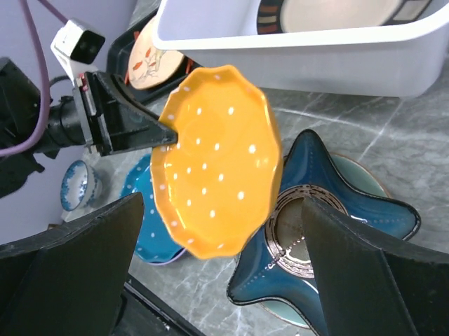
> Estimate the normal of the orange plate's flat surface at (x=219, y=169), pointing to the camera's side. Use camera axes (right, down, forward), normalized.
[-0.72, -0.03, -0.70]
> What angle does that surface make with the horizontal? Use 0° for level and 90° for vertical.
15 deg
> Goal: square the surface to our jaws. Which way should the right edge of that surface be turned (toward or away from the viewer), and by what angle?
Turn it away from the viewer by 44 deg
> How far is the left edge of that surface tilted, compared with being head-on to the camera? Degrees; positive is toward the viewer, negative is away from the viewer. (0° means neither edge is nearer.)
-47
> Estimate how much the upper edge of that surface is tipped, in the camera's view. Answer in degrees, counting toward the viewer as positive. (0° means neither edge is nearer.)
-2
